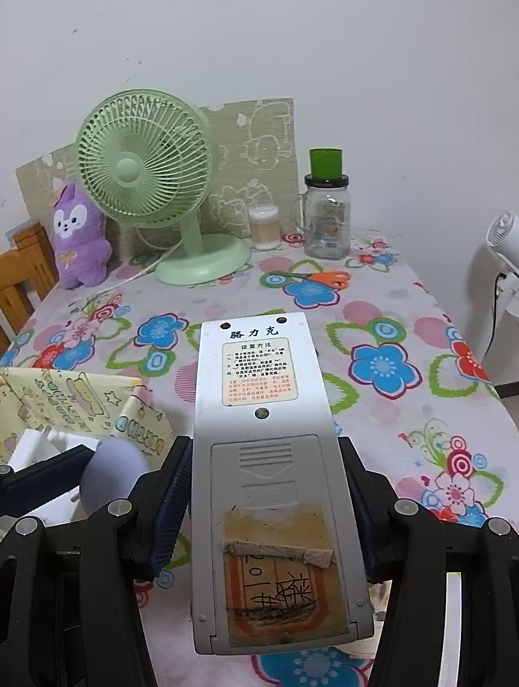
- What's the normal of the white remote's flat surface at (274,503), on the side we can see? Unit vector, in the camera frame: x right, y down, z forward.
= (-0.09, -0.72, -0.69)
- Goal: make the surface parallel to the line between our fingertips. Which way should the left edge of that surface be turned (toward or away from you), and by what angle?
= Turn it toward me by 5 degrees
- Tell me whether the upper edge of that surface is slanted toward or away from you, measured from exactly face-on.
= Away
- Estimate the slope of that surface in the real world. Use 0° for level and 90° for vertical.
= 4 degrees
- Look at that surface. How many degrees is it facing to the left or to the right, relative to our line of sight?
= Left by 3 degrees
